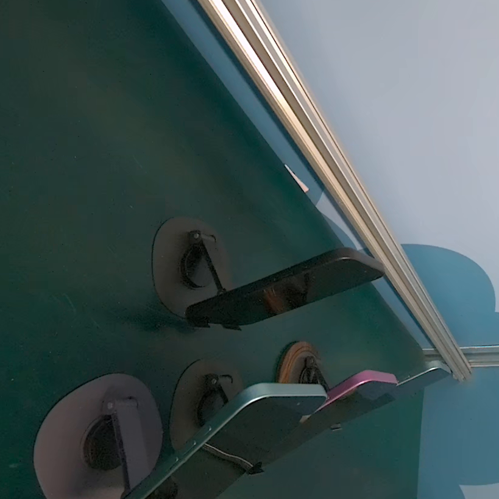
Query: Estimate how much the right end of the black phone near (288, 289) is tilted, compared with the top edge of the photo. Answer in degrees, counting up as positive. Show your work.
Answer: Ends: right (379, 256); left (188, 325)
Result: 20
